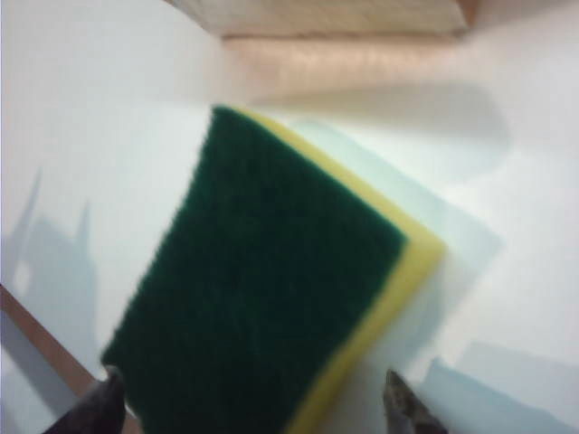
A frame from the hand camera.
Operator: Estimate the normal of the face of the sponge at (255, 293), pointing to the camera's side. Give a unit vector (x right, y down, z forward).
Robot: (-0.57, -0.03, -0.82)
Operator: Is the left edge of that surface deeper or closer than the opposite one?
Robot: Deeper.
